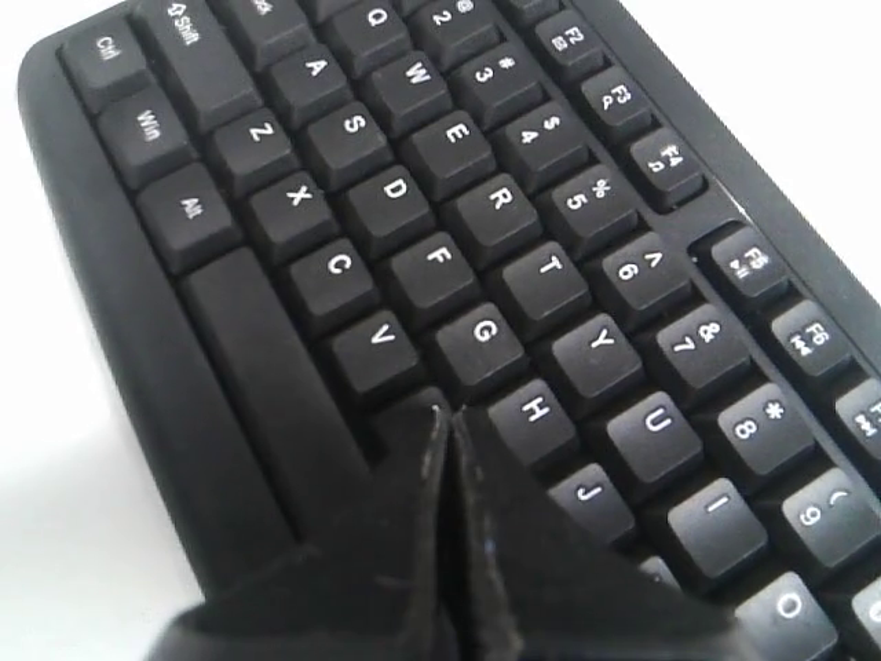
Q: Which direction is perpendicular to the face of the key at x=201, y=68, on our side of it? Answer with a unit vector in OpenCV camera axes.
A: (-0.03, -0.29, -0.96)
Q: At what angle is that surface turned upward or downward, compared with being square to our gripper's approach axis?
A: 40 degrees up
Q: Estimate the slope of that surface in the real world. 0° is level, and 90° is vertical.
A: 1 degree
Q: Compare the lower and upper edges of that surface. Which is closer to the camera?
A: lower
